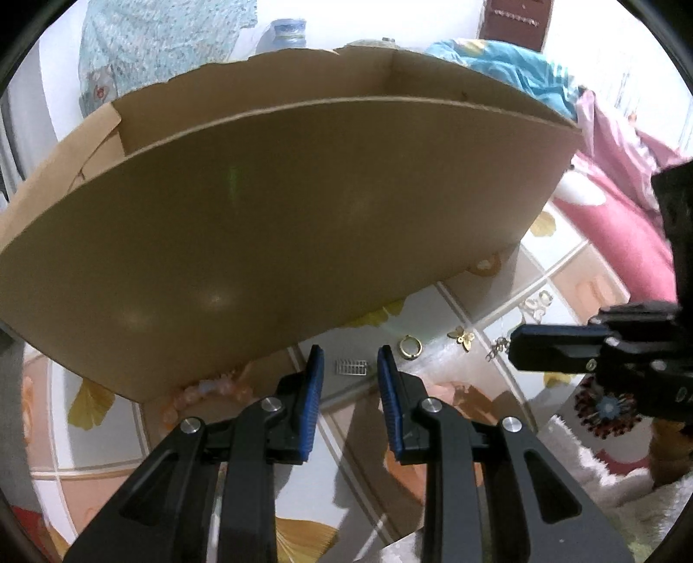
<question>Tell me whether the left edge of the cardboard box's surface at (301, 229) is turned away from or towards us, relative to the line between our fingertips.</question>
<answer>Towards us</answer>
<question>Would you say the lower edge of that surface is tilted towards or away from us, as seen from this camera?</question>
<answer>Away from us</answer>
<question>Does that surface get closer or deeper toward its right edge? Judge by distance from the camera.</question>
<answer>Deeper</answer>
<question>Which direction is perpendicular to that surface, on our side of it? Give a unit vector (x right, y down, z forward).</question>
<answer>(0.45, 0.77, -0.46)</answer>
